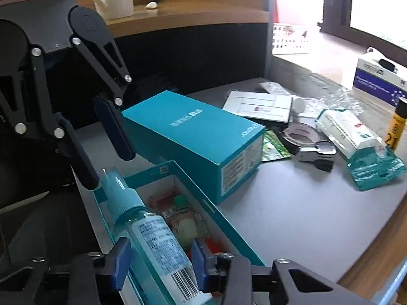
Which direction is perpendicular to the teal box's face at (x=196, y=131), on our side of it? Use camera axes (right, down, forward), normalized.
[-0.03, -0.78, -0.62]
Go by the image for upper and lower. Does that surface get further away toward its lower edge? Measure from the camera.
No.
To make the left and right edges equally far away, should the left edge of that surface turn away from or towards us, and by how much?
Turn it towards us by 5°.
